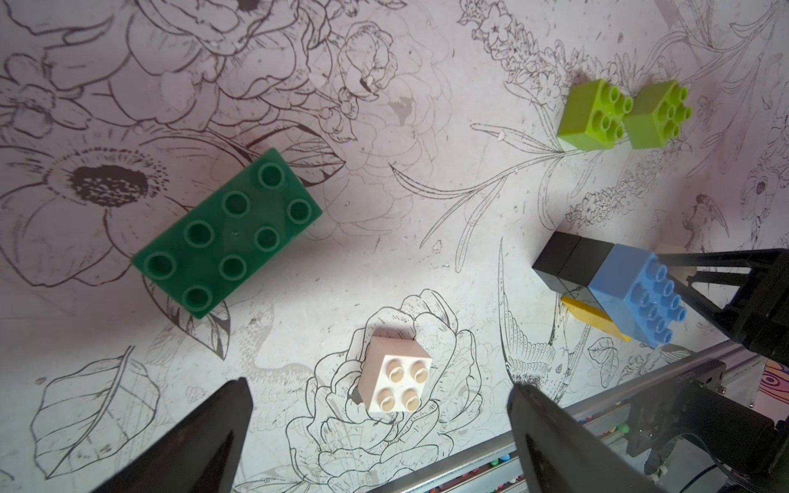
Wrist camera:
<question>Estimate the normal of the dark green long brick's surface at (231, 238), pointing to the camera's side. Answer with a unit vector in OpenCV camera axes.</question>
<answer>x=0.47, y=0.18, z=-0.87</answer>
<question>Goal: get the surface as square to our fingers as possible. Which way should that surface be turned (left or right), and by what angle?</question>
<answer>Turn it left by 26 degrees.</answer>
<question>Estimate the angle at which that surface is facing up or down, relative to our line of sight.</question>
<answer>Down by 9 degrees.</answer>
